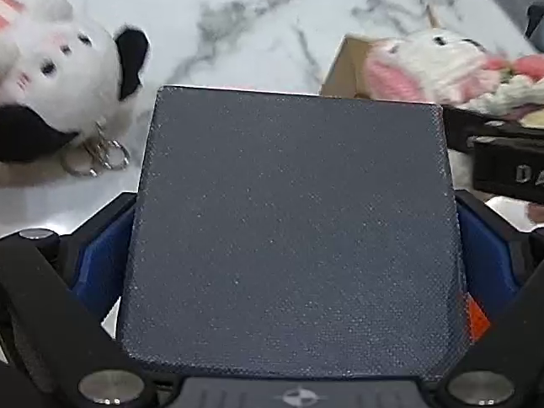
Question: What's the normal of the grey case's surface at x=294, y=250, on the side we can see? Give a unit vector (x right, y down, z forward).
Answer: [0.03, -0.48, -0.88]

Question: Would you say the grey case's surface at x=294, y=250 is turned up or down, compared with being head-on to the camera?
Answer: Up.

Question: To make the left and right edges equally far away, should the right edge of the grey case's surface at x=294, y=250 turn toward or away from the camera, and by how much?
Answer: Turn it toward the camera by 3 deg.

